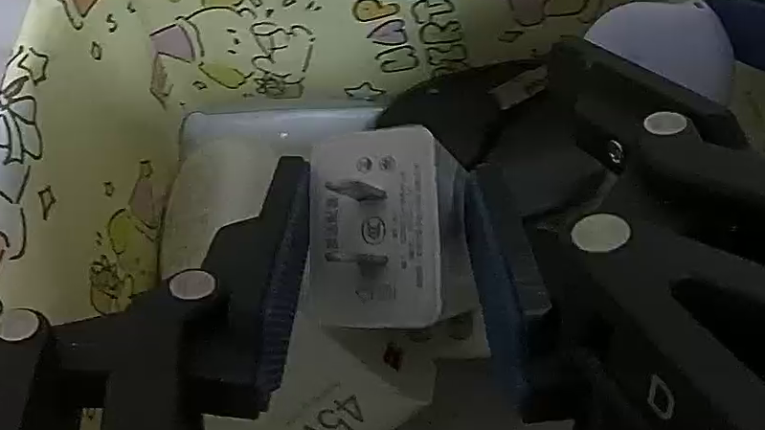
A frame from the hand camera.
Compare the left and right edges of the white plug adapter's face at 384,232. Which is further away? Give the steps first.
Normal (right, down, forward): [-0.31, -0.08, -0.95]
Result: left

